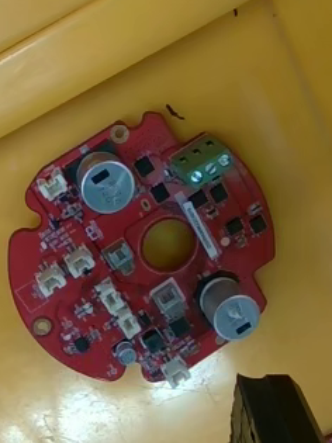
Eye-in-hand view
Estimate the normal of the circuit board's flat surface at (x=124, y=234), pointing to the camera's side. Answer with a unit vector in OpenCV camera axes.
x=0.28, y=0.36, z=-0.89
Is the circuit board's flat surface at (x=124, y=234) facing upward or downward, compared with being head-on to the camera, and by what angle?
23° down
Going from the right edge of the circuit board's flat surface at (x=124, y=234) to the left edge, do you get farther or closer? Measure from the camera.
Closer
